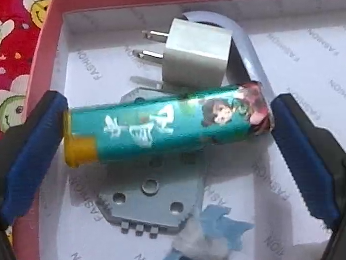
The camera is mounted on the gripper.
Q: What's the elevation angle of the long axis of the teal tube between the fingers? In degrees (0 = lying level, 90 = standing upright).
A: 1°
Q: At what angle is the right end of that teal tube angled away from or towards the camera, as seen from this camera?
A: 5° away
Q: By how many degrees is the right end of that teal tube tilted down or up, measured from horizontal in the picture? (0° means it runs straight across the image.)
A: 11° up
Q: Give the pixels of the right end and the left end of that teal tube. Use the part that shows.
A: [269, 102] and [62, 140]
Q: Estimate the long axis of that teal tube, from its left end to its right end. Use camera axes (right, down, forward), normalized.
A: x=0.98, y=-0.19, z=0.10
